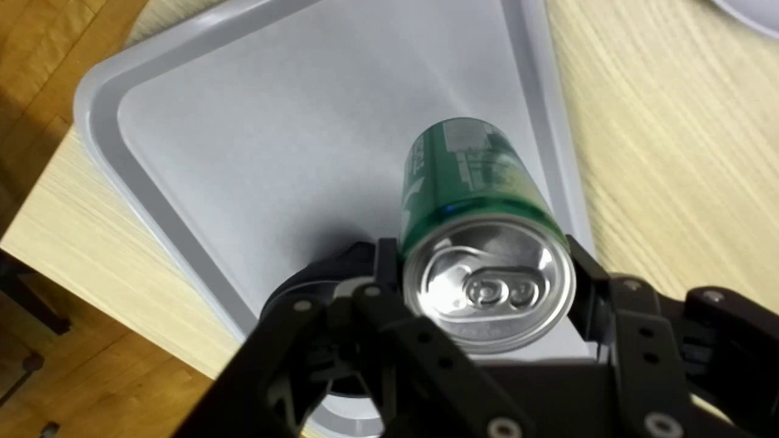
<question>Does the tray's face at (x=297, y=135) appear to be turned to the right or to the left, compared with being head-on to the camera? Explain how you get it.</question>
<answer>Normal (right, down, forward): [-0.11, 0.56, -0.82]
Result: to the left</answer>
